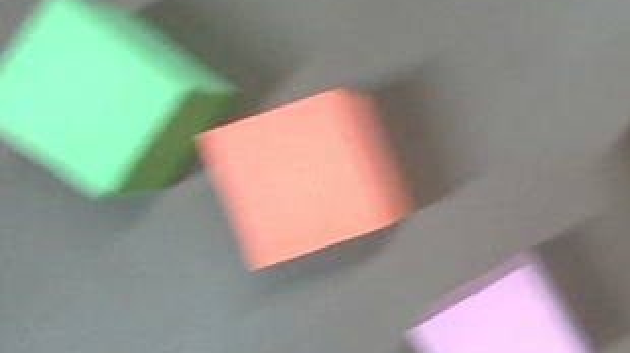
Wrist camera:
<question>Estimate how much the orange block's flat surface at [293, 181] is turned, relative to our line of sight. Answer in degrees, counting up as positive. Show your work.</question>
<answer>Normal (right, down, forward): x=-0.27, y=0.02, z=-0.96
Result: -2</answer>
